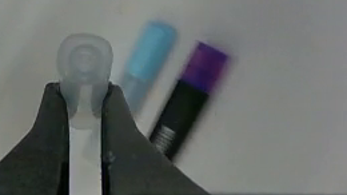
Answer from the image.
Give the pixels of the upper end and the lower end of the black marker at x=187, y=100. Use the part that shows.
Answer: x=215, y=48 and x=159, y=153
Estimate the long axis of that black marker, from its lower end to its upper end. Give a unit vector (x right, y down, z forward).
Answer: x=0.48, y=-0.88, z=0.00
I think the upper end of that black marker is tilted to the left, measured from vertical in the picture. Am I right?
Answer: nope
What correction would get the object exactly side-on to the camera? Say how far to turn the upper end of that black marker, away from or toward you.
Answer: turn it toward me by 1 degree
